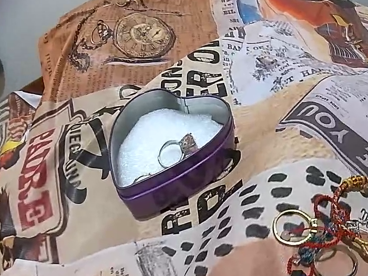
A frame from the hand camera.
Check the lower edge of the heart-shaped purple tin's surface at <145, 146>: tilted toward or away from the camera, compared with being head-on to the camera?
toward the camera
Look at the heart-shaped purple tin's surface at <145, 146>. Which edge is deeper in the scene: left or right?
the left edge
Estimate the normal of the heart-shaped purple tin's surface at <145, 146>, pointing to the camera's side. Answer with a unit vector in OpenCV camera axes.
(-0.25, -0.74, -0.62)
